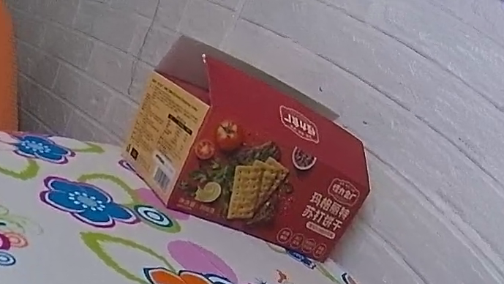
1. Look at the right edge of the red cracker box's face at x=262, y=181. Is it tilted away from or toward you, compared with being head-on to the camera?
away
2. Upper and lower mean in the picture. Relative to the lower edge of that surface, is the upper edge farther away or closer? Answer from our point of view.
closer
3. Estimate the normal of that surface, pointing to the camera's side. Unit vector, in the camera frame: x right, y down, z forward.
[0.49, 0.37, -0.79]
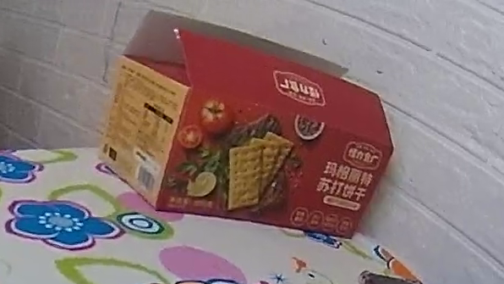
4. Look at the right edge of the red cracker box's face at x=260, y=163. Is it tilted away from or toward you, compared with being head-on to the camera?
away
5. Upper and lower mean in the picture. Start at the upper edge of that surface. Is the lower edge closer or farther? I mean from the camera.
farther
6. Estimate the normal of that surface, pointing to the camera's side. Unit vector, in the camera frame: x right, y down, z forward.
[0.52, 0.35, -0.78]
